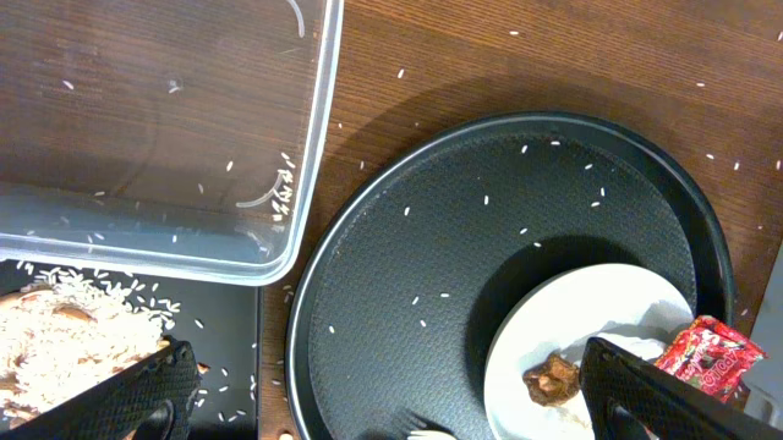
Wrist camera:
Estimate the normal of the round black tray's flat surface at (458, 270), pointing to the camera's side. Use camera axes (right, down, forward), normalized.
[0.15, 0.18, -0.97]
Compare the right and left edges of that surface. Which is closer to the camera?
left
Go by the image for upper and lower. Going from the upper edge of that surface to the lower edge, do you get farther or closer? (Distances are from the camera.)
farther
